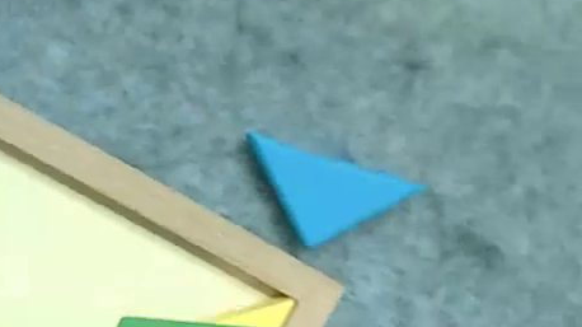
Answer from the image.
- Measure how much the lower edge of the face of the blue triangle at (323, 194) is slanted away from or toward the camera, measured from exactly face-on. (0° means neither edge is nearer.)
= 0°
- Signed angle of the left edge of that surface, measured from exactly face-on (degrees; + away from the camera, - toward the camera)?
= -12
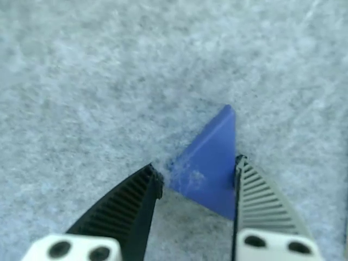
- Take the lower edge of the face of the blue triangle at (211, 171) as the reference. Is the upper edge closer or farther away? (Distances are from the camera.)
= closer
